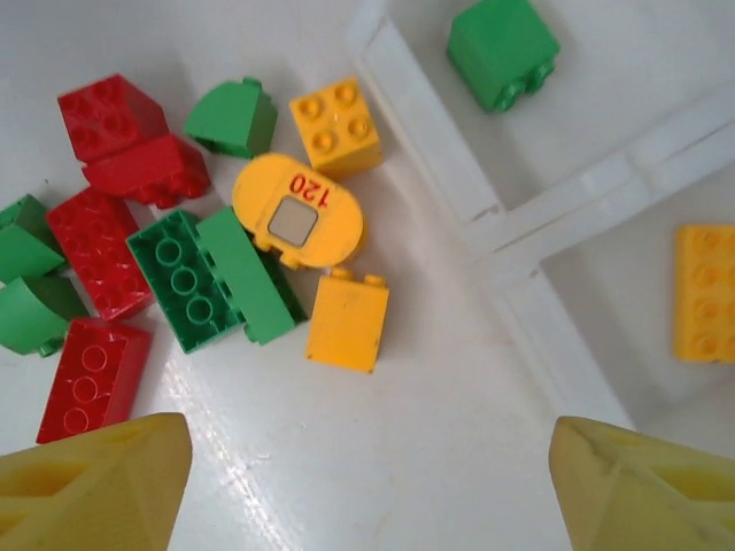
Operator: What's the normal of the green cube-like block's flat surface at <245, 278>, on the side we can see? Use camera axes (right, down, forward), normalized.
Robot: [-0.08, -0.01, -1.00]
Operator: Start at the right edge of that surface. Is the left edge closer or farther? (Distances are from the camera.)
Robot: farther
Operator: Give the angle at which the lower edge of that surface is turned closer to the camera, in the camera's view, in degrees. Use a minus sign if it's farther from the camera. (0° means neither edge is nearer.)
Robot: 0
